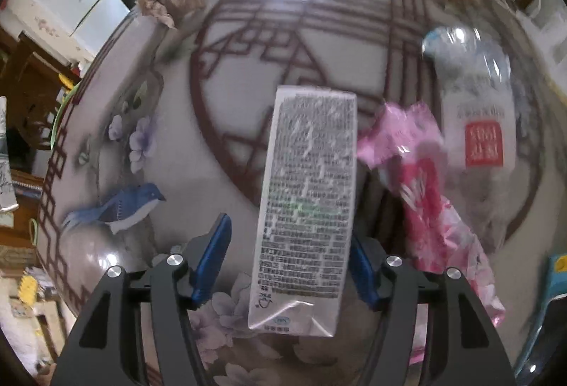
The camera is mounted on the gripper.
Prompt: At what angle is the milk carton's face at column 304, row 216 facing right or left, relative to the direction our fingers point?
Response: 8 degrees left.

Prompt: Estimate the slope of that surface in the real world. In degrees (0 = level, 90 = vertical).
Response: 1 degree.

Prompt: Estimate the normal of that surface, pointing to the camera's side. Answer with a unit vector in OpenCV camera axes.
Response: (-0.12, -0.10, -0.99)

